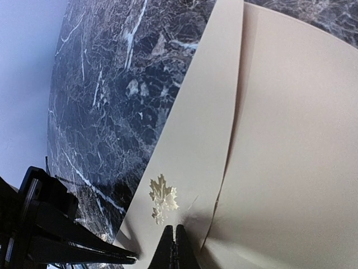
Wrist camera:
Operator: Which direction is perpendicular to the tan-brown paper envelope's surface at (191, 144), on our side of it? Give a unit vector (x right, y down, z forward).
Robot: x=-0.71, y=0.00, z=-0.70
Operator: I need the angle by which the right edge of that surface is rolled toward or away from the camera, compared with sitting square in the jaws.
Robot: toward by 47 degrees
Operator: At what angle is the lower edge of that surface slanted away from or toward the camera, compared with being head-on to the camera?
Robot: away by 3 degrees
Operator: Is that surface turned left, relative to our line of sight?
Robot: yes
